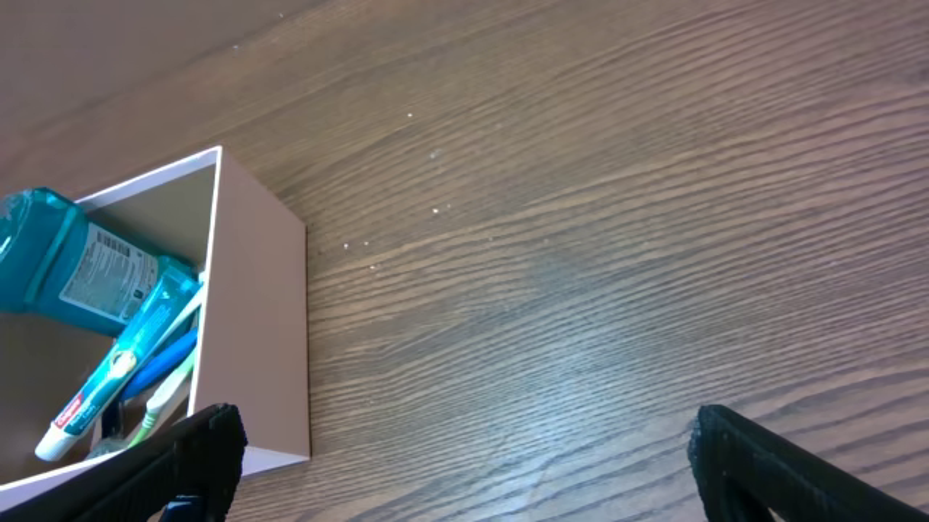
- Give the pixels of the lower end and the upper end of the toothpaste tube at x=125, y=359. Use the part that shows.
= x=44, y=459 and x=190, y=277
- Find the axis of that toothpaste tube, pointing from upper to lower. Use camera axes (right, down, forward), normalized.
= (-0.54, 0.81, -0.21)
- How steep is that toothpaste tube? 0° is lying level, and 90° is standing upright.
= 2°
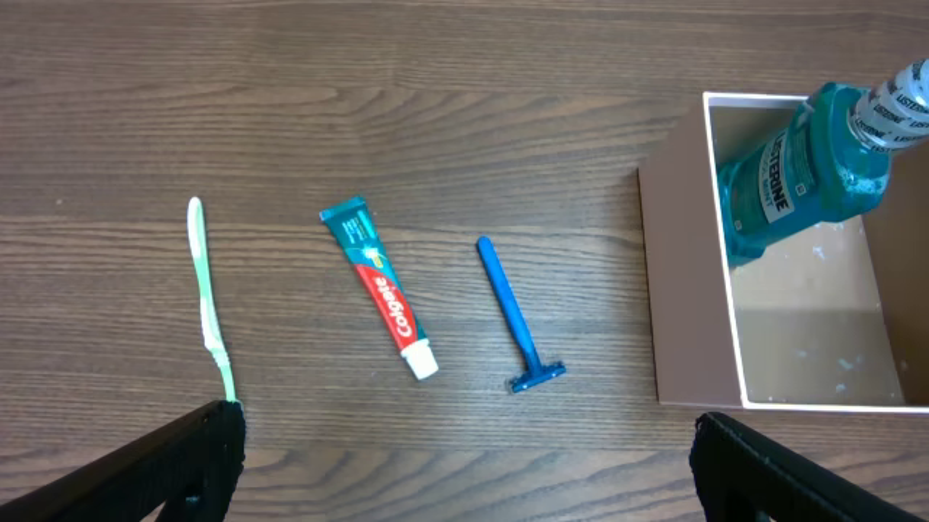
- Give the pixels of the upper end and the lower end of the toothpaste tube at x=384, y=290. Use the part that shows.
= x=338, y=203 and x=430, y=375
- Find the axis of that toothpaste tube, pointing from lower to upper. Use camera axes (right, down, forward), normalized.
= (-0.50, -0.82, 0.29)
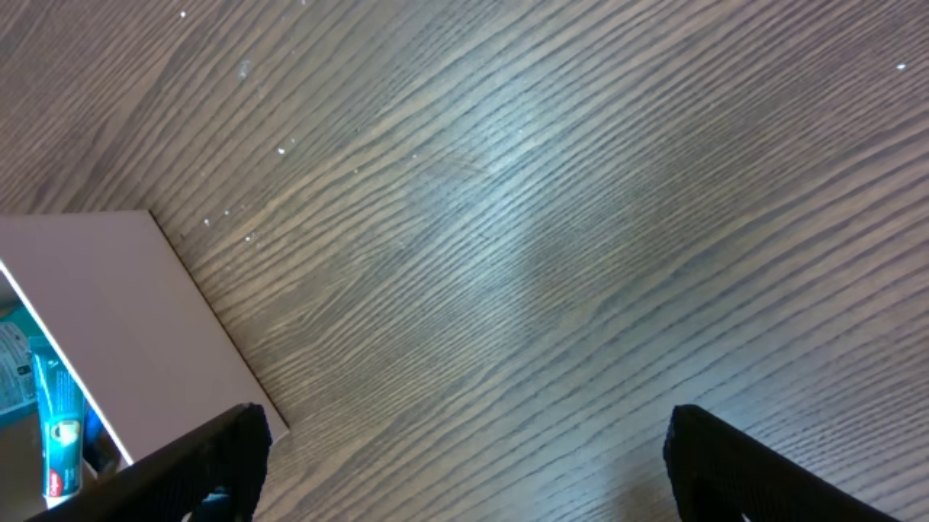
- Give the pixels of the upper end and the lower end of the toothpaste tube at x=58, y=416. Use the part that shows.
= x=47, y=335 and x=69, y=501
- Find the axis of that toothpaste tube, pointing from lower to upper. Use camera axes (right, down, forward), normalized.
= (0.11, -0.96, -0.27)
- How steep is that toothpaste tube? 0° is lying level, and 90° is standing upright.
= 5°
